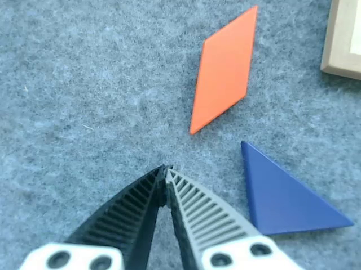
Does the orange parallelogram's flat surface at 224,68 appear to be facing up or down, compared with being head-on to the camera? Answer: Up
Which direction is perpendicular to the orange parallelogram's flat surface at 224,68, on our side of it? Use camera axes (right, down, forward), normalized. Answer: [-0.02, -0.08, -1.00]
